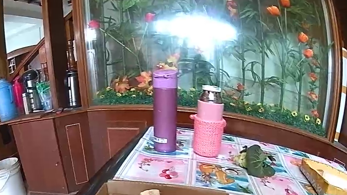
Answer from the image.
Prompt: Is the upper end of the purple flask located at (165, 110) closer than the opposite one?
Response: yes

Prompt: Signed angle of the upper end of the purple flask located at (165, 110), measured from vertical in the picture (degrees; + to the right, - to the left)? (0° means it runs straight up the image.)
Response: 0

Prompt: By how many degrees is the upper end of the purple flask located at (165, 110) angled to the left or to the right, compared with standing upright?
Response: 0 degrees

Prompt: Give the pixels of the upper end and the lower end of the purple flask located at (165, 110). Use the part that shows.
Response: (164, 68) and (164, 152)

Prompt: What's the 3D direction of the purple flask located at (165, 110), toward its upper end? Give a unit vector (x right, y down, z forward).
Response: x=0.03, y=-0.99, z=-0.10

